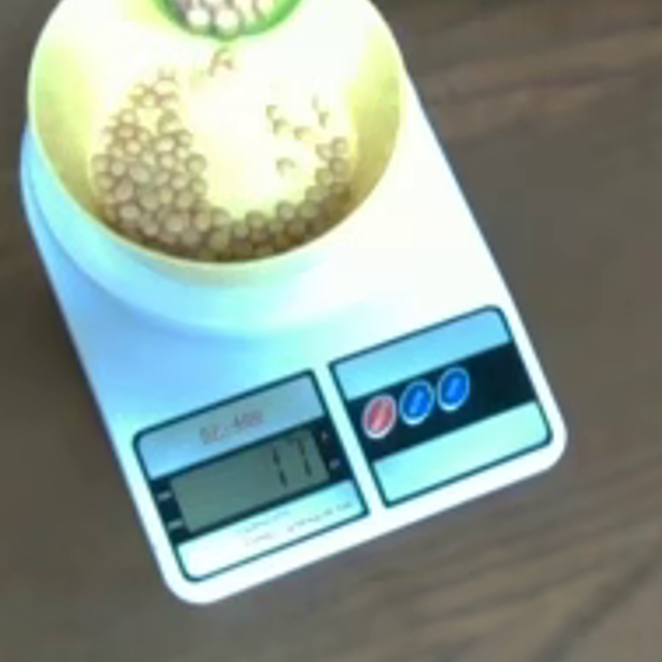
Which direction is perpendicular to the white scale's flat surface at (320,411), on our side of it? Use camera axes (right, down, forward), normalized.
[0.11, -0.30, -0.95]
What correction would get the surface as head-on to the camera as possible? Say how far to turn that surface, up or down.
Turn it 13° down.
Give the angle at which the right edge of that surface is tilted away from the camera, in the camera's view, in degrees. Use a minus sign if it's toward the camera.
6
